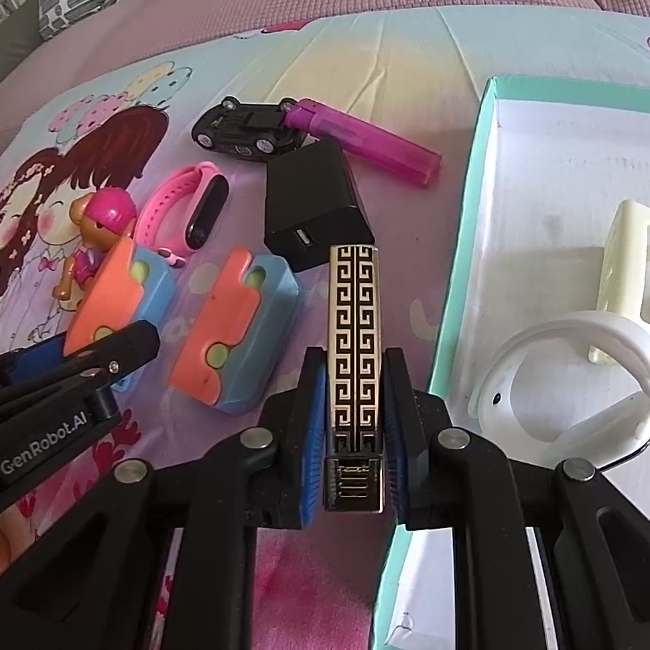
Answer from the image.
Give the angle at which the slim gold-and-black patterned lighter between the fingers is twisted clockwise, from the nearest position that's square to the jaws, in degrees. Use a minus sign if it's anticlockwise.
1
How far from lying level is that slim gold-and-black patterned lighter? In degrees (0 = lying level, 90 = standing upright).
9 degrees.
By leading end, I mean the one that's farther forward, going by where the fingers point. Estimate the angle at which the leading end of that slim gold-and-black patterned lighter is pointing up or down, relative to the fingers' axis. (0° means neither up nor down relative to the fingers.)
52 degrees up.
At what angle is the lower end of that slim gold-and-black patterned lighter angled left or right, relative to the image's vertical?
1 degree left.
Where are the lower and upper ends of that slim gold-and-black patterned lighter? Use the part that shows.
(353, 513) and (355, 242)
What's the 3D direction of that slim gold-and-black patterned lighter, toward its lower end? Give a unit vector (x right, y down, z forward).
[-0.03, 0.97, -0.23]
